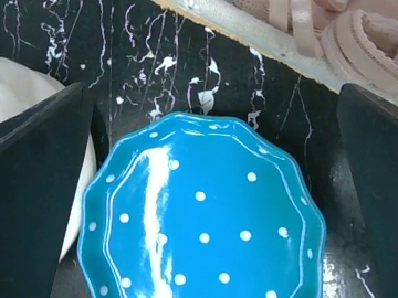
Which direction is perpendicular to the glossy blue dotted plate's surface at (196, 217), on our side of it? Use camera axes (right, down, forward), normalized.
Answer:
x=-0.26, y=0.11, z=-0.96
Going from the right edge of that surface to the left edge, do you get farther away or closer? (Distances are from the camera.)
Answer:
farther away
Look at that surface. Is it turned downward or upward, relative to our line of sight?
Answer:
downward
